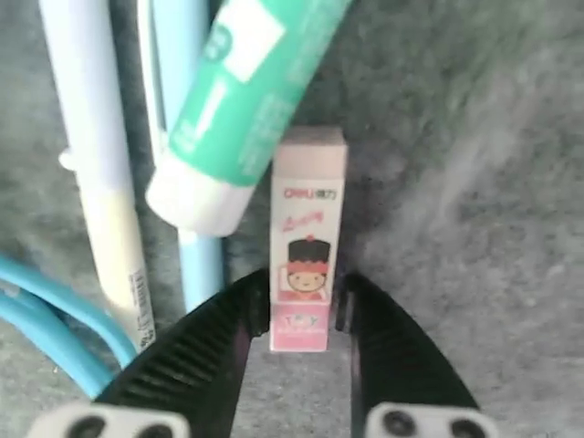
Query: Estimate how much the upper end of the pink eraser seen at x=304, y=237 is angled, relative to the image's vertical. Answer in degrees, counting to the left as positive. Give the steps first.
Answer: Ends: upper x=312, y=125; lower x=296, y=352
Result: -4
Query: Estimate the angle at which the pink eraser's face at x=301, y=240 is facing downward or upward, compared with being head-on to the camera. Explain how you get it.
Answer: Normal (right, down, forward): [-0.06, 0.52, -0.85]
Result: 34 deg down
